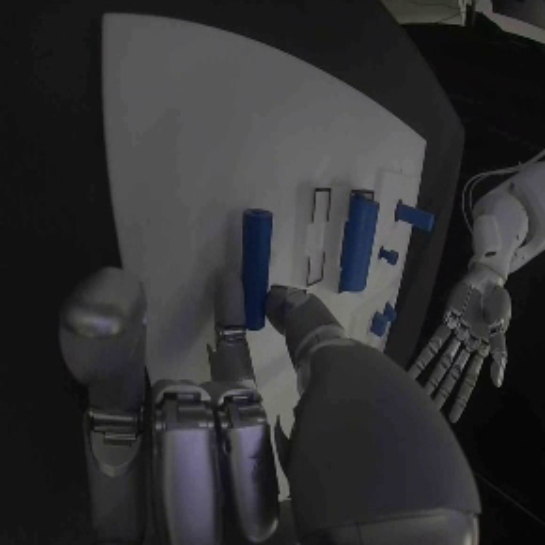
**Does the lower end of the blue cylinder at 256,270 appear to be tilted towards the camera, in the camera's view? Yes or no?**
no

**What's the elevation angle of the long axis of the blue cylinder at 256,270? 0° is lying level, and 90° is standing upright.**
1 deg

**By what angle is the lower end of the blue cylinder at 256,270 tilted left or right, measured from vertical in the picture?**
left by 1 deg

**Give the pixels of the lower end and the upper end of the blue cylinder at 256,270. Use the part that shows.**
255,329 and 257,209

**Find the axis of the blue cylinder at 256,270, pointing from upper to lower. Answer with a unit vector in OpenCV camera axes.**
x=-0.05, y=0.94, z=0.33

